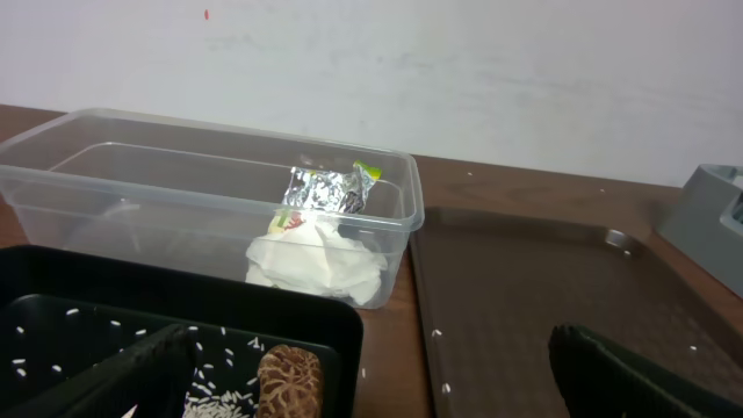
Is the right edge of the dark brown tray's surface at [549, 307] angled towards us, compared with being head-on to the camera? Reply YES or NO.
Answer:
NO
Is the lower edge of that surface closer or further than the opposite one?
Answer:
Closer
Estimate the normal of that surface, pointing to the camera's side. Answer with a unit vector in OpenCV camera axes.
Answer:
(0.15, -0.84, -0.52)
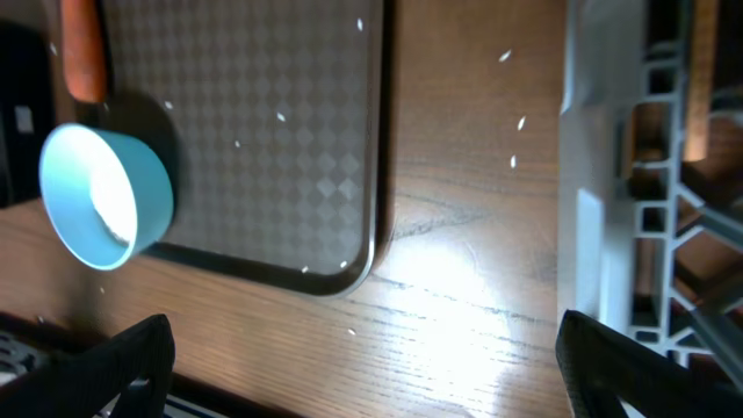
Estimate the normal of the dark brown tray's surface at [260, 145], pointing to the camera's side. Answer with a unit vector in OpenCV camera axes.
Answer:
(-0.37, 0.20, -0.90)
